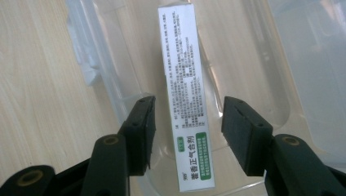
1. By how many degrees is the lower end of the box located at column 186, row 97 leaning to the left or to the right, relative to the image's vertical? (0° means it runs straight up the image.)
6° right
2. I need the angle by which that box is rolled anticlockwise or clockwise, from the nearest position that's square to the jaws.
7° anticlockwise
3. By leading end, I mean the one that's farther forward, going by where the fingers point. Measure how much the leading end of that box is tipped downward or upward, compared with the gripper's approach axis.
74° up
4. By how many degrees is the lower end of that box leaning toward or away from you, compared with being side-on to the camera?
2° away
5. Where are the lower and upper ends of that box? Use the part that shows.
column 197, row 190 and column 176, row 4
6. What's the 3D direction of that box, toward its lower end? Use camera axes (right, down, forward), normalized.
(0.11, 0.99, 0.03)
